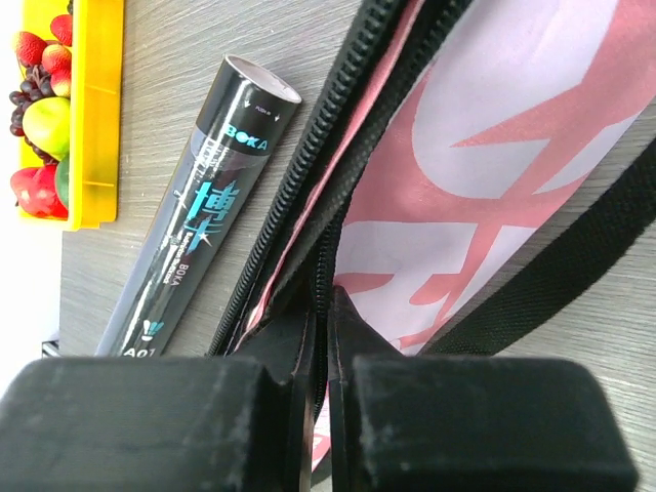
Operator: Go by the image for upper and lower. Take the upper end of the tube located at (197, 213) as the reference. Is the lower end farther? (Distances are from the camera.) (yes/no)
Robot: yes
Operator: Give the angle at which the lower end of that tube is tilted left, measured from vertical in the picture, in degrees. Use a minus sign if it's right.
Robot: 25
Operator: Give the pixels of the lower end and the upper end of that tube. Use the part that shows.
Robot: (126, 364) and (265, 69)
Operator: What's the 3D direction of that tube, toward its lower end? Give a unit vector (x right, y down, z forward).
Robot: (-0.51, 0.74, 0.45)
